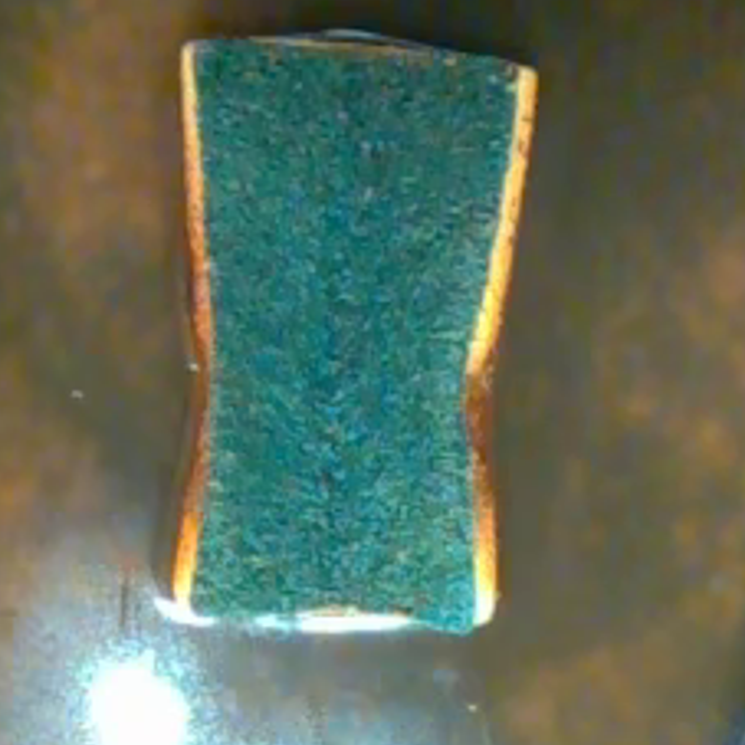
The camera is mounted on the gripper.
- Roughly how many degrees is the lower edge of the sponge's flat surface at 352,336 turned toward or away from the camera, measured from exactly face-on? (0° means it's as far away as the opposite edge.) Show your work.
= Normal (right, down, forward): x=0.03, y=0.09, z=-1.00
Result: Away from the camera by 3 degrees
